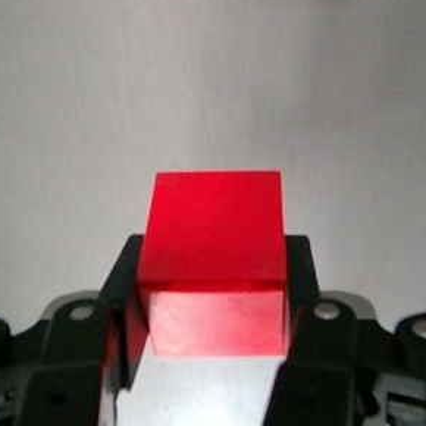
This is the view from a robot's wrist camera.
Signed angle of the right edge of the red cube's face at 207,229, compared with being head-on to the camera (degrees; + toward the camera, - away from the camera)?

4

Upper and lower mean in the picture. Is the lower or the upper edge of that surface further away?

Upper.

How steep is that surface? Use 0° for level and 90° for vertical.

87 deg.

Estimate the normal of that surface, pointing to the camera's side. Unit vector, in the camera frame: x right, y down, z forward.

[-0.05, -0.67, -0.74]

